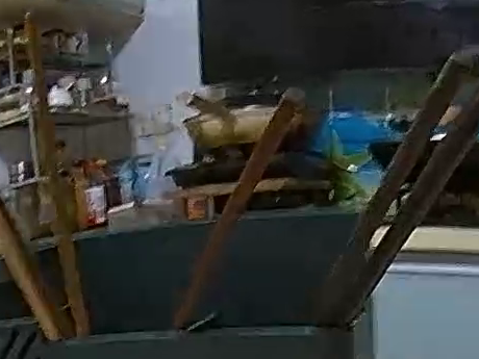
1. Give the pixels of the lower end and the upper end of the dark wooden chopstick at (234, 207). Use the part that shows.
(176, 328) and (298, 90)
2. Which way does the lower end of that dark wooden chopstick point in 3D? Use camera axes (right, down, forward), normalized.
x=-0.39, y=0.82, z=0.42
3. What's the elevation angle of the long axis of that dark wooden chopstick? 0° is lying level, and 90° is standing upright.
50 deg
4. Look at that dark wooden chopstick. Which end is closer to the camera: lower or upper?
the upper end
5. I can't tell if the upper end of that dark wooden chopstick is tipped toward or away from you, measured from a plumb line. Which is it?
toward me
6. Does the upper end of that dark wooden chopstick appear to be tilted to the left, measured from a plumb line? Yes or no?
no
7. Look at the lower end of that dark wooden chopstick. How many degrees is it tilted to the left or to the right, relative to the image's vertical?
27 deg to the left
